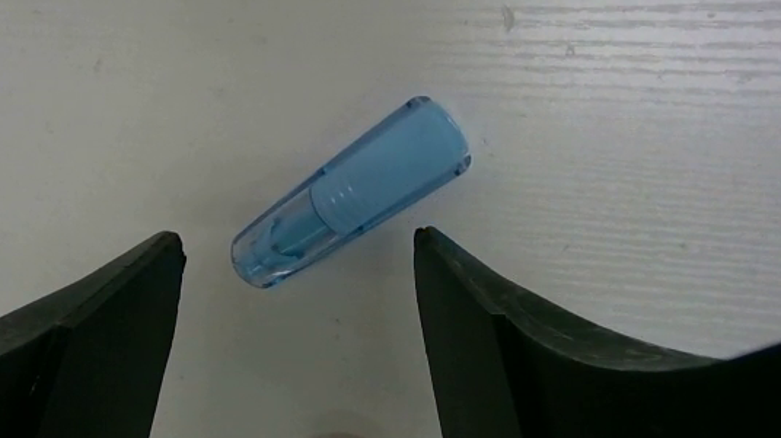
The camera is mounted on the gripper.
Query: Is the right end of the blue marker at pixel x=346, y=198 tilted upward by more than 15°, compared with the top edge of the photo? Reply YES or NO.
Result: YES
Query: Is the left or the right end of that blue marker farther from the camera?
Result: the left end
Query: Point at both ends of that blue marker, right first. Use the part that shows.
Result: x=454, y=122 and x=238, y=274
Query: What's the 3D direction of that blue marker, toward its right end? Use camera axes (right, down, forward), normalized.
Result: (0.80, -0.55, -0.24)
